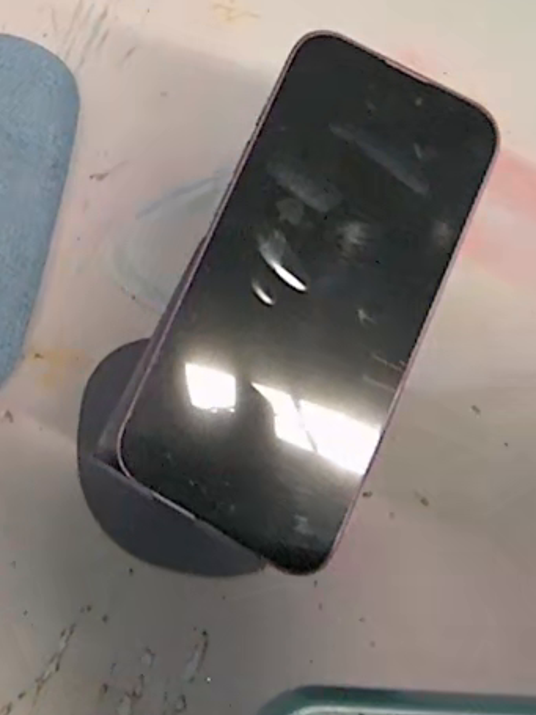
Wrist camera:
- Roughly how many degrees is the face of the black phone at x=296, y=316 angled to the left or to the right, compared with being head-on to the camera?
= 8° right
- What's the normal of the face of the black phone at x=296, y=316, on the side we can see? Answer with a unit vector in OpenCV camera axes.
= (0.11, 0.02, -0.99)
